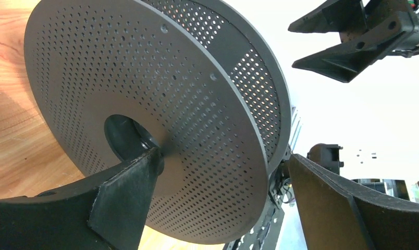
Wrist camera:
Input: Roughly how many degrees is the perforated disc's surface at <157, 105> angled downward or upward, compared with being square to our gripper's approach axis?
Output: 20 degrees up.
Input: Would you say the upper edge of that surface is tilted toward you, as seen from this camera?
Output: Yes.
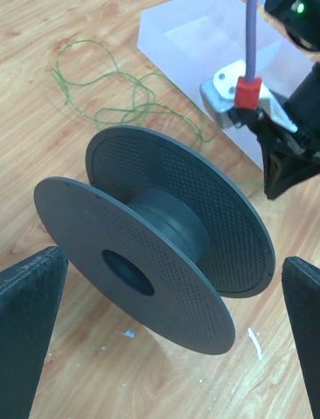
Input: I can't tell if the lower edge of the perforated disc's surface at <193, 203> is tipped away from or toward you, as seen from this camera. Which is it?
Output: Away.
